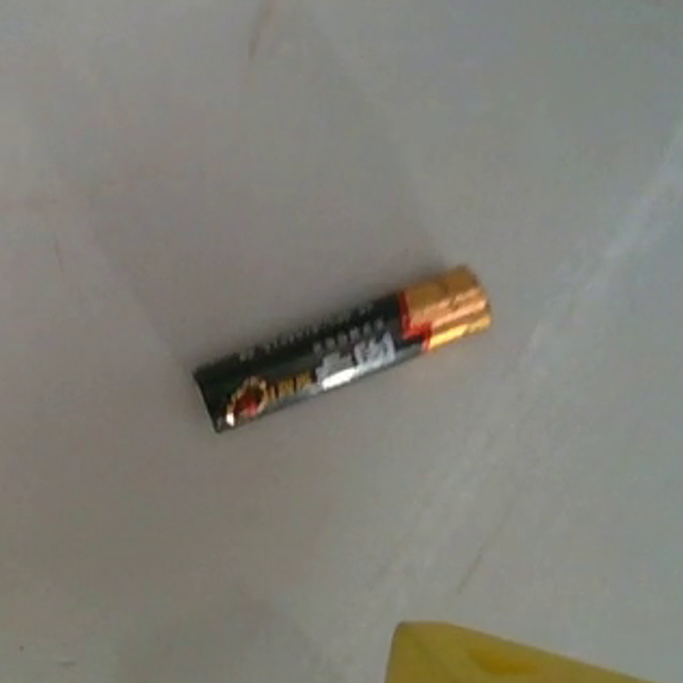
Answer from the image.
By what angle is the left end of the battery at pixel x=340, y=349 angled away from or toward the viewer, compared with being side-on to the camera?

11° toward

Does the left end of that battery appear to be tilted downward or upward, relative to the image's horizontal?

down

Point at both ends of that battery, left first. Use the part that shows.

x=203, y=402 and x=485, y=293

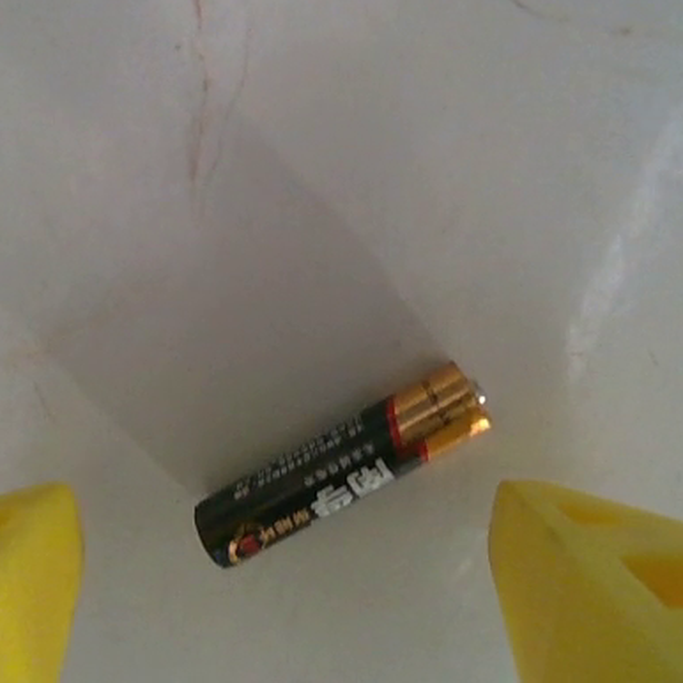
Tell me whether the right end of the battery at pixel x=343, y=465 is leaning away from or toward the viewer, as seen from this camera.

toward

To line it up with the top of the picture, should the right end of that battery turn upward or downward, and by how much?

turn it 28° down

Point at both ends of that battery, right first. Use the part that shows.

x=481, y=391 and x=201, y=540

